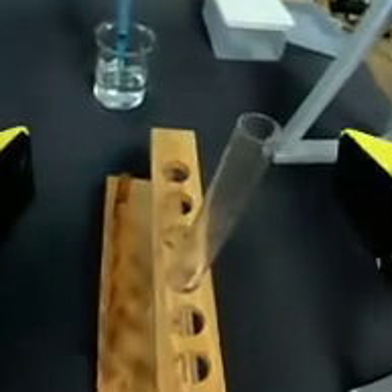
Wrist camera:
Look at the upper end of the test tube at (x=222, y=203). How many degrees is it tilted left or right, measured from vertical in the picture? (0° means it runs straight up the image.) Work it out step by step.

Ends: upper (x=267, y=117); lower (x=173, y=287)
Result: 29° right

